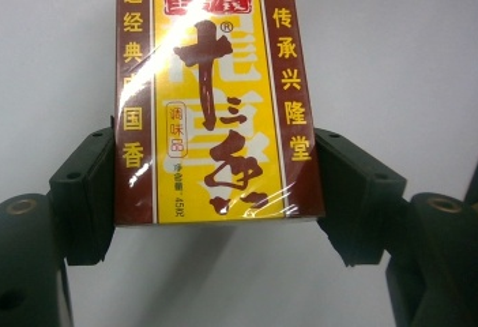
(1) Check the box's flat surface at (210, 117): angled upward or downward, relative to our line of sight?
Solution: upward
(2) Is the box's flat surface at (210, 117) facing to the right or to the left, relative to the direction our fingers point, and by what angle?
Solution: to the right by 2 deg
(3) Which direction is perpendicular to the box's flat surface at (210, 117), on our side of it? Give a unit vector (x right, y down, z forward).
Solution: (0.18, -0.22, -0.96)
